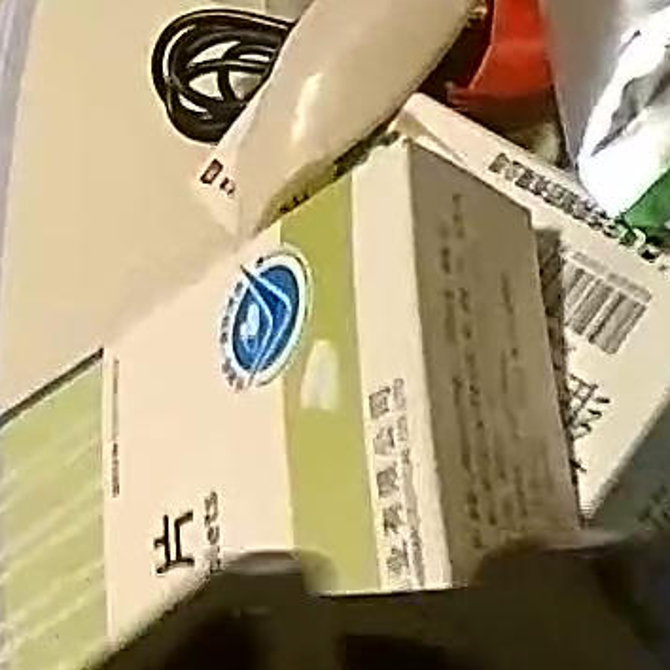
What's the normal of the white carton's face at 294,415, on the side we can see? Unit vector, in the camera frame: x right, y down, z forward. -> (-0.73, -0.31, -0.61)
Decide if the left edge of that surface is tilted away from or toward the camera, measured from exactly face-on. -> Away
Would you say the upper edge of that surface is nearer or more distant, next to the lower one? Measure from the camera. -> More distant
